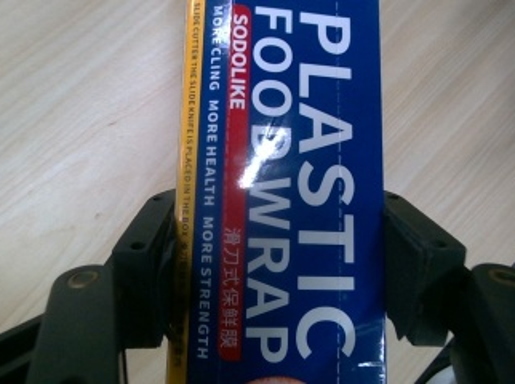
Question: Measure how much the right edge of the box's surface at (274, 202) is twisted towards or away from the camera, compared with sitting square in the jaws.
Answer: 5° away from the camera

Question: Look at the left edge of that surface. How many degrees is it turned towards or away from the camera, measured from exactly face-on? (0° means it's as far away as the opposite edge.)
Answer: 11° towards the camera

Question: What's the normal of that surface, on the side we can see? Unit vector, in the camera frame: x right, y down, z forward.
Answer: [0.13, -0.16, -0.98]

